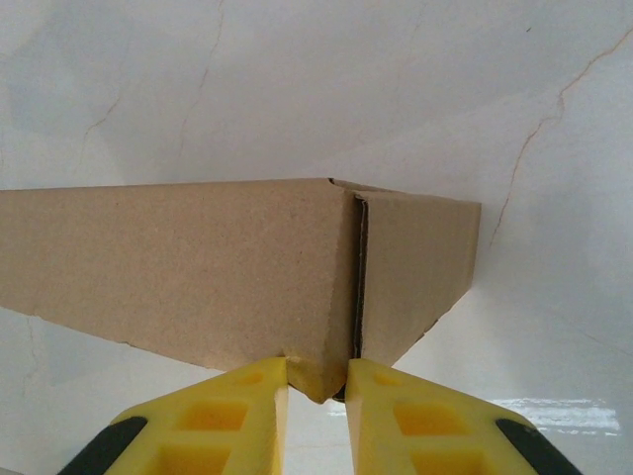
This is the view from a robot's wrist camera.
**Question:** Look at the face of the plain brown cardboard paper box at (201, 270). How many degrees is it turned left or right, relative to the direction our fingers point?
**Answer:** 36 degrees left.

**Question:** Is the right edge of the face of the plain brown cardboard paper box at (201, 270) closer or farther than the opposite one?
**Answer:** Closer.

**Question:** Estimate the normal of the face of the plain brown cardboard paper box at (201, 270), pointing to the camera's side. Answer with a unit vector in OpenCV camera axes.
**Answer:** (-0.54, -0.04, -0.84)

